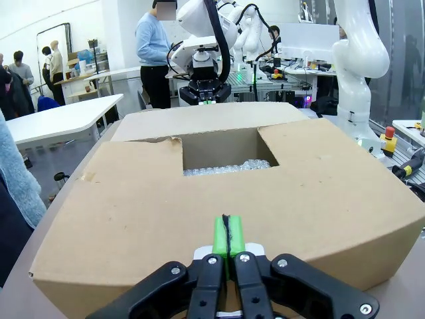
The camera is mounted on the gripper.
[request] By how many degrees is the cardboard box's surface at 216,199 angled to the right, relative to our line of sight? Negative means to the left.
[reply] -5
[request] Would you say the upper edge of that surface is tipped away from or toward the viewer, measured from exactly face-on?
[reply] Away from the viewer.
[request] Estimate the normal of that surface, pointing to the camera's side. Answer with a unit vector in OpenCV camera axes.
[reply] (-0.06, -0.89, -0.45)
